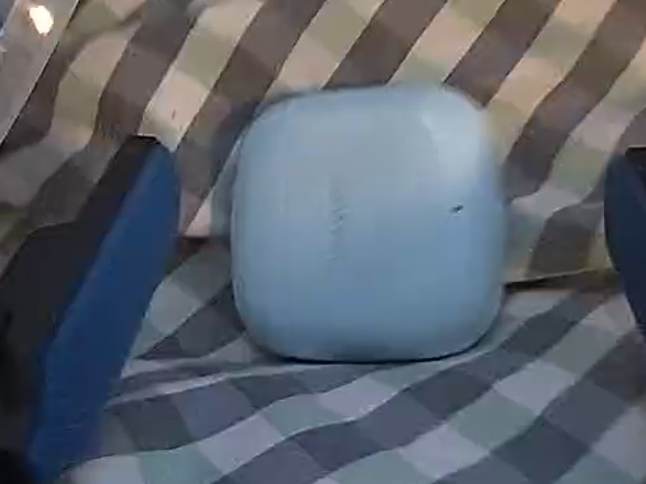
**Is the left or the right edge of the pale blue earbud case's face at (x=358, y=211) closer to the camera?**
The right edge

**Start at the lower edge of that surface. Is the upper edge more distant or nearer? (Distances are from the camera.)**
More distant

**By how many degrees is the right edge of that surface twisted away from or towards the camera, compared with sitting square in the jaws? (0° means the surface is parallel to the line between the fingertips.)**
6° towards the camera

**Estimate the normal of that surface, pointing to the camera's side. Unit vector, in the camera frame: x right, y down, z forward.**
(-0.19, -0.20, -0.96)

